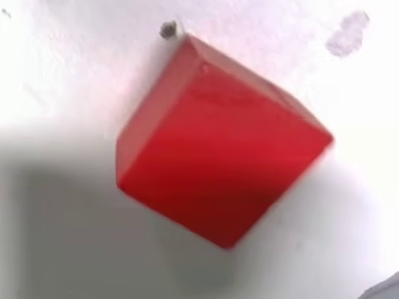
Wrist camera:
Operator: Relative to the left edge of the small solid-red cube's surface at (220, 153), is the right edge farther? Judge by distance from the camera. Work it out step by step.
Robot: Normal (right, down, forward): [0.13, 0.35, -0.93]
Result: yes
